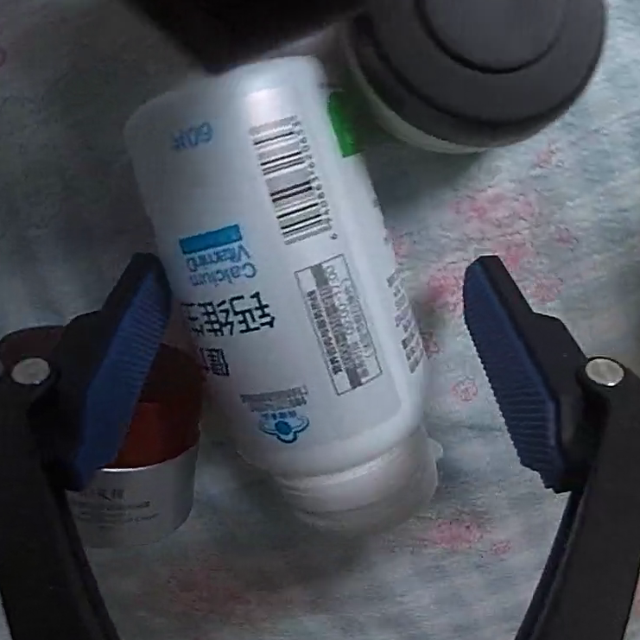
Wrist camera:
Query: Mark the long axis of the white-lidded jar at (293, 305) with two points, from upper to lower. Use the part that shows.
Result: (225, 71) and (371, 532)
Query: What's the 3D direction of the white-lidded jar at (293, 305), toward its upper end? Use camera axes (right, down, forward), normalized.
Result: x=-0.28, y=-0.91, z=-0.30
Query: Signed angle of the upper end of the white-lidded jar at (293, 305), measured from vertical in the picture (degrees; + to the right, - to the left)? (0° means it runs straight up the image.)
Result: -18
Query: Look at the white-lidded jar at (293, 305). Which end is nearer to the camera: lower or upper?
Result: The upper end.
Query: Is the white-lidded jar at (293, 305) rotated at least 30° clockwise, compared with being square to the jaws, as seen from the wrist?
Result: No.
